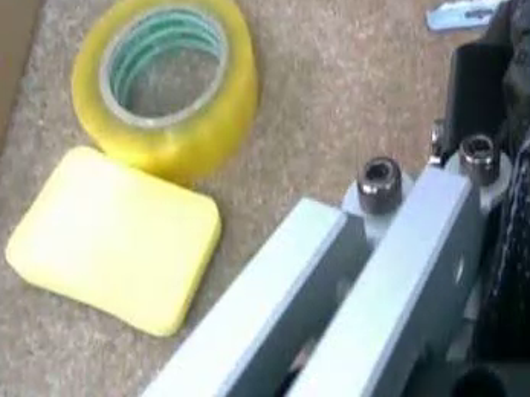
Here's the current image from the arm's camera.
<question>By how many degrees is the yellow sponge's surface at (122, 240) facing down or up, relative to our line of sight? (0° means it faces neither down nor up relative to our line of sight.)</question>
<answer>15 degrees up.</answer>
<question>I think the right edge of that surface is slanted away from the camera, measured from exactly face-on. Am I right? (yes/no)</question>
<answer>No.</answer>
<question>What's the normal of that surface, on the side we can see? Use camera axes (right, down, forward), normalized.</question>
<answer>(-0.12, -0.29, -0.95)</answer>
